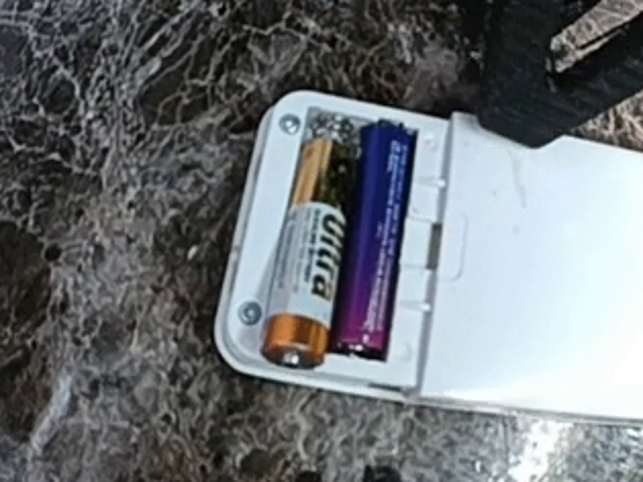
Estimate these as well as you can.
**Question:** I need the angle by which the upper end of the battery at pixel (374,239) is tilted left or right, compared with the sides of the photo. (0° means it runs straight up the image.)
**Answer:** right by 9 degrees

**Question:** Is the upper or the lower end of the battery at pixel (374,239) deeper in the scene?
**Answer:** the upper end

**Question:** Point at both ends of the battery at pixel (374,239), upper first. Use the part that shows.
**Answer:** (391,123) and (355,356)

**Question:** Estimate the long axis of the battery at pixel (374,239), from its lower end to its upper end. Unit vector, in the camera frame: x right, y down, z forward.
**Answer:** [0.17, -0.96, 0.24]

